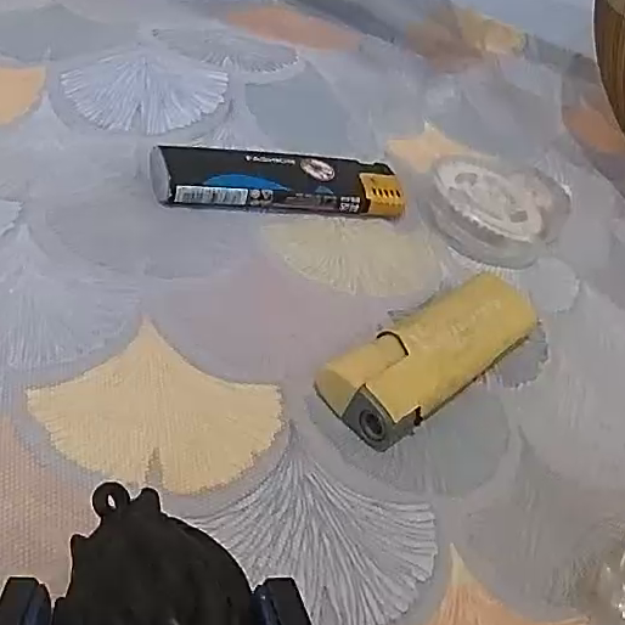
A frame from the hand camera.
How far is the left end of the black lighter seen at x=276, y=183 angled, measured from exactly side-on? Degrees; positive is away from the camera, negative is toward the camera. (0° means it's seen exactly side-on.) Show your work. Ends: left x=148, y=175; right x=404, y=196
Axis, right to left (right, down, forward): [-0.91, -0.02, -0.42]
Result: -22
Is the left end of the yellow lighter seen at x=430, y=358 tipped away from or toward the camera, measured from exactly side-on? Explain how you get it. Ends: left x=335, y=425; right x=523, y=290
Axis, right to left (right, down, forward): [-0.65, 0.35, -0.68]
Result: Toward.
